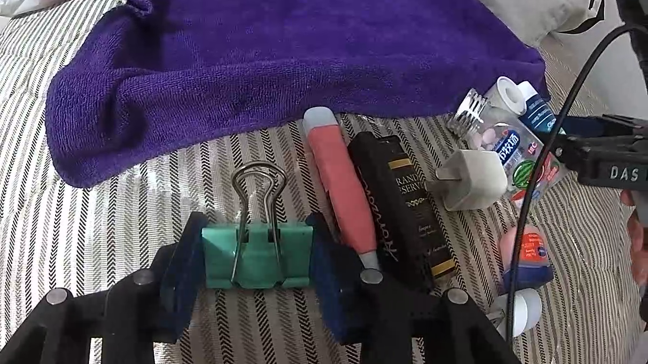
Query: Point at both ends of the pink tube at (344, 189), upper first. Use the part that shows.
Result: (312, 107) and (371, 272)
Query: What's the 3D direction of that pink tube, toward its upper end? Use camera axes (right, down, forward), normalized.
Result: x=-0.29, y=-0.86, z=0.41
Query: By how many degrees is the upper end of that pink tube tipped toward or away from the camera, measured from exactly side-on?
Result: 24 deg away
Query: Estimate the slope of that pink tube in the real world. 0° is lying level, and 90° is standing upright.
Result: 1 deg
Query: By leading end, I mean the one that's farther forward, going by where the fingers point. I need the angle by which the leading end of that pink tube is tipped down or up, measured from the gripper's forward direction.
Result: 39 deg up
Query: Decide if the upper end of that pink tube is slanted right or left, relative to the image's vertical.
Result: left
